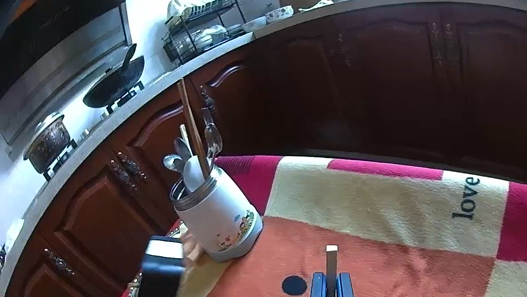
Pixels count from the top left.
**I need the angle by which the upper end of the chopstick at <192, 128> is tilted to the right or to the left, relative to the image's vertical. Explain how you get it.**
Ends: upper <179, 78>; lower <208, 177>
Result: 16° to the left

